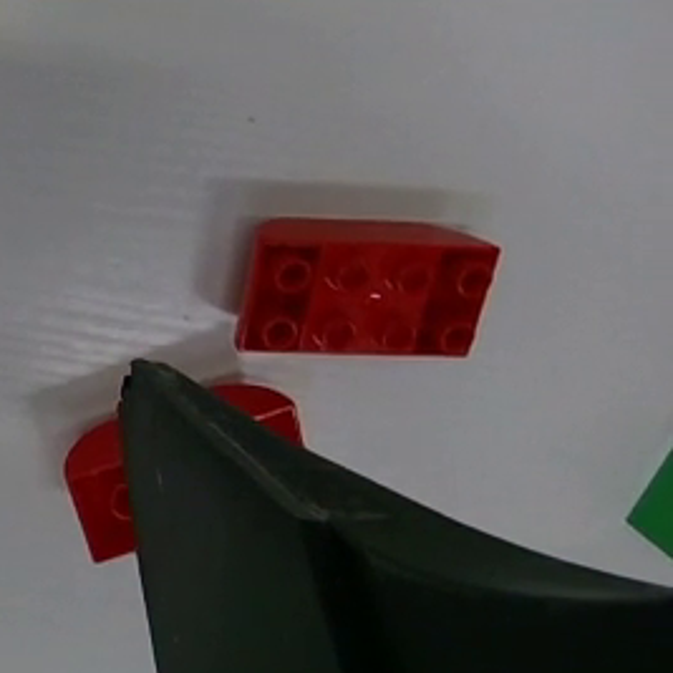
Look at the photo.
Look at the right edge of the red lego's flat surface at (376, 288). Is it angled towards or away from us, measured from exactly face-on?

away from us

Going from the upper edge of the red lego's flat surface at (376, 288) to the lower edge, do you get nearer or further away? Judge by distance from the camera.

further away

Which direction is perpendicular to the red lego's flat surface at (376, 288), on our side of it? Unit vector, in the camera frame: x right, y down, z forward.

(0.42, 0.40, -0.82)

